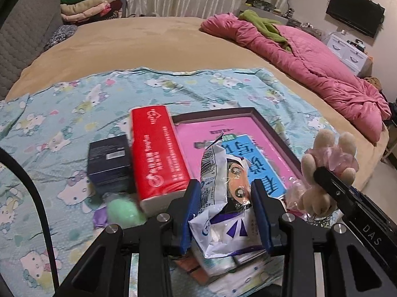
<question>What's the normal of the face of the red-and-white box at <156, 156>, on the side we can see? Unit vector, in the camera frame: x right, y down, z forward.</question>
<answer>(0.09, -0.66, -0.75)</answer>
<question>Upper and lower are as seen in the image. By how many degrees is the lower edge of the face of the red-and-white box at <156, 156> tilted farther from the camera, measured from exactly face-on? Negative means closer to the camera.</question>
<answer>-39</answer>
